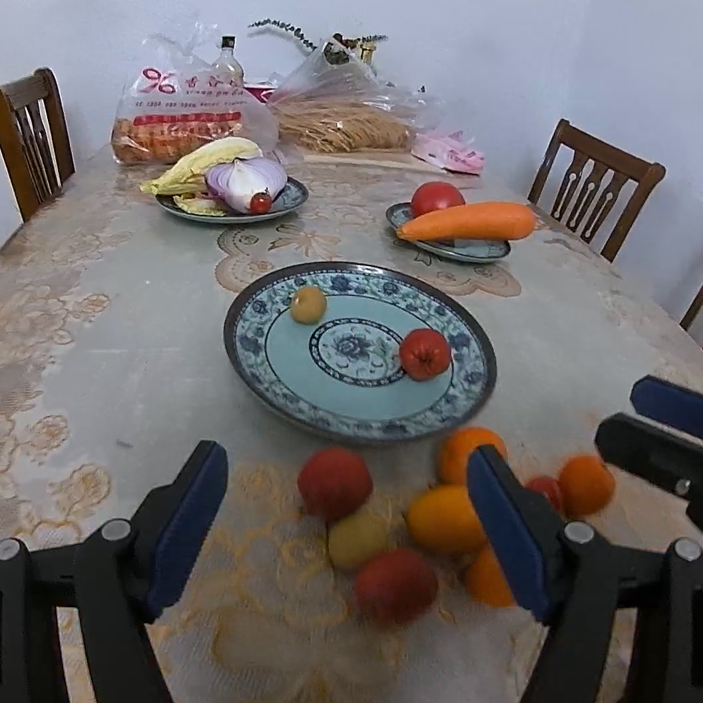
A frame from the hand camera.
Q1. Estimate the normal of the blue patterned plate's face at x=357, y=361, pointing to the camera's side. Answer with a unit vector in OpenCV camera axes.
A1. [0.15, -0.75, -0.64]

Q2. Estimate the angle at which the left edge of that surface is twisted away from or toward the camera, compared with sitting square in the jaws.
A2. 7° toward the camera

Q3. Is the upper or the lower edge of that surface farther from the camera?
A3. The upper edge

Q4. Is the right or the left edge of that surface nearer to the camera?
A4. The left edge

